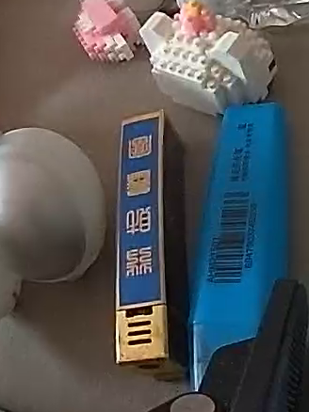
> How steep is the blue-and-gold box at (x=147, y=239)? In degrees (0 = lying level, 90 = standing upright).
0 degrees.
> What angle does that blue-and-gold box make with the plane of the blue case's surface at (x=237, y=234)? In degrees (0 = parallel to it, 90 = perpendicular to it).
4 degrees.
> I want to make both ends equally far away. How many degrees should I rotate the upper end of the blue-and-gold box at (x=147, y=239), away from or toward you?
Turn it toward me by 28 degrees.
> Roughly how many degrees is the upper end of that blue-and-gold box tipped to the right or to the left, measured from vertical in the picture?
To the left by 1 degree.
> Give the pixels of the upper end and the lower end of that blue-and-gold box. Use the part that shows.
(x=149, y=110) and (x=152, y=368)
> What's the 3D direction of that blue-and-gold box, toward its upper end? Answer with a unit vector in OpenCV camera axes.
[0.00, -0.87, 0.50]
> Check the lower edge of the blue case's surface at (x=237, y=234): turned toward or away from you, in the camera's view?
Toward me.
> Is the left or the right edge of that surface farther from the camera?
The left edge.
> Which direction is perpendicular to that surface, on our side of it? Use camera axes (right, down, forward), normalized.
[-0.37, -0.52, -0.77]
